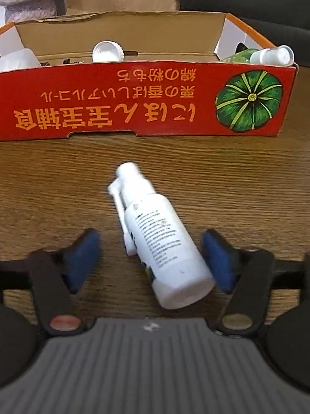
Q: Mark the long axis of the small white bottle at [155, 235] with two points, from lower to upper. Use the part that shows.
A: [195, 302] and [116, 167]
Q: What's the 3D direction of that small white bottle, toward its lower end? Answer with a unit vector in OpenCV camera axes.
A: x=0.40, y=0.63, z=-0.67
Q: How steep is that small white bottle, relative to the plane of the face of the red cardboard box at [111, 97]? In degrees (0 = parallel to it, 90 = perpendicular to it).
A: 67°.
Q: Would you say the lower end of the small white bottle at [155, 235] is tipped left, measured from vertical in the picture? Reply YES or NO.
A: NO
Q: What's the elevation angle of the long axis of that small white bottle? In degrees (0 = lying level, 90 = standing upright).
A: 4°.
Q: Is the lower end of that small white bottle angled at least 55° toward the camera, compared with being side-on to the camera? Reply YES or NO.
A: NO
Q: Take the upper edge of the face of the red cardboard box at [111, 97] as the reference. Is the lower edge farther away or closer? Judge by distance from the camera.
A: Farther away.
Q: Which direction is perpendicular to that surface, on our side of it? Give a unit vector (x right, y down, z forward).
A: x=0.04, y=0.78, z=-0.62
